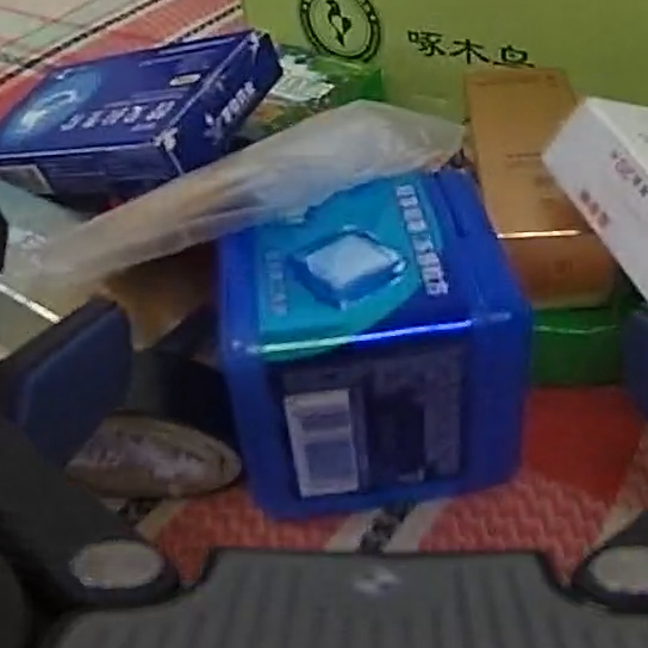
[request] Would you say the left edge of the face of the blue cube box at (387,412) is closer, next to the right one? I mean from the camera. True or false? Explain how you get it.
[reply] Normal (right, down, forward): [0.12, 0.63, -0.76]
Result: True
